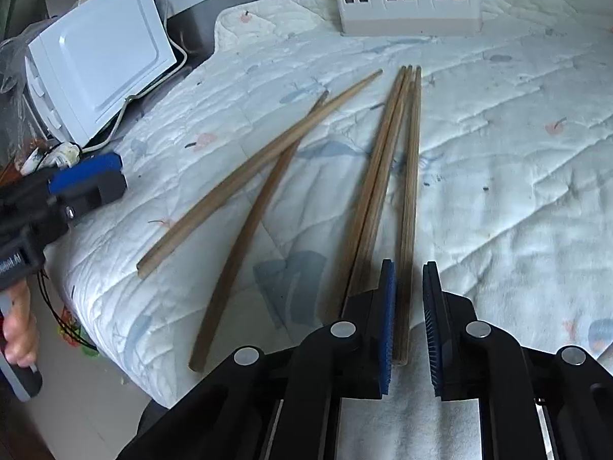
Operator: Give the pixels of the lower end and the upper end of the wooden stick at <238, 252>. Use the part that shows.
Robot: <195, 371> and <297, 136>
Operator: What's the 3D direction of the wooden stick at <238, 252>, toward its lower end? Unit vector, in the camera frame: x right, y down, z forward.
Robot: [-0.29, 0.80, -0.53]
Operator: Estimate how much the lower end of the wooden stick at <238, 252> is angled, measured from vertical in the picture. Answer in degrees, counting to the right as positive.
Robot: -24
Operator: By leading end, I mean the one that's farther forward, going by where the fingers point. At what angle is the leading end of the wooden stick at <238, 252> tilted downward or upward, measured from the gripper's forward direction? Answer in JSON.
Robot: {"direction": "up", "degrees": 32}
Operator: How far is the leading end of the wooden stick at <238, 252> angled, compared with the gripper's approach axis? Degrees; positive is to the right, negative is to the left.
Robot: 7
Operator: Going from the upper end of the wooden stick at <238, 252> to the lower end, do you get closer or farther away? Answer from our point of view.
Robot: closer
